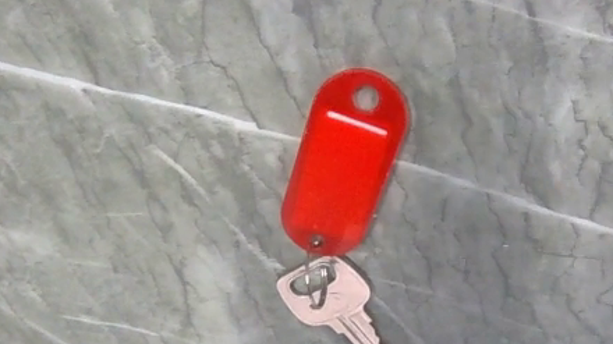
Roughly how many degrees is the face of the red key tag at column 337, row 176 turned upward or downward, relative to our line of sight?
Downward by 26°
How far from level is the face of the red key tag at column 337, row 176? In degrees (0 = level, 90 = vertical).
1°
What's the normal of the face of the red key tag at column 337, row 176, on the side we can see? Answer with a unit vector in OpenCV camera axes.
x=-0.20, y=0.42, z=-0.88
